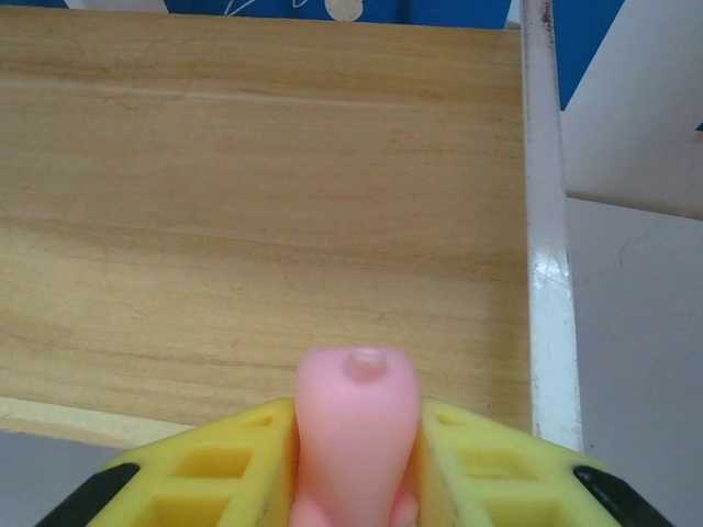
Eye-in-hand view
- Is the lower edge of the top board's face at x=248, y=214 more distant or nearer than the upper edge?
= nearer
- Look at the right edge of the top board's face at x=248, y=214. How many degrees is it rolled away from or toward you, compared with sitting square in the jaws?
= 3° toward
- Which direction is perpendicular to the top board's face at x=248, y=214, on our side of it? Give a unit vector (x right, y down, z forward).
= [-0.05, -0.42, -0.91]
